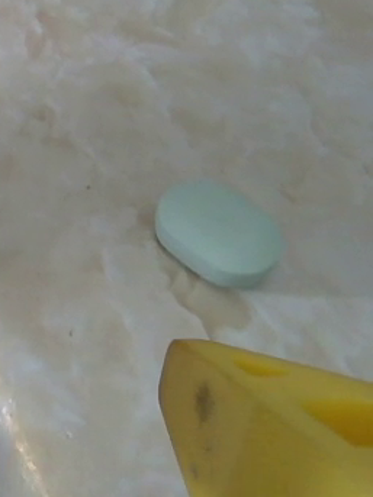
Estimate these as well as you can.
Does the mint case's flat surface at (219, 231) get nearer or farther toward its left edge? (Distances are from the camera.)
nearer
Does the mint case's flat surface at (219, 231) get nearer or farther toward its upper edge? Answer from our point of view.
farther
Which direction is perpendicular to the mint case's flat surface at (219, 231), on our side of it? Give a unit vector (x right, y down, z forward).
(0.10, -0.41, -0.91)
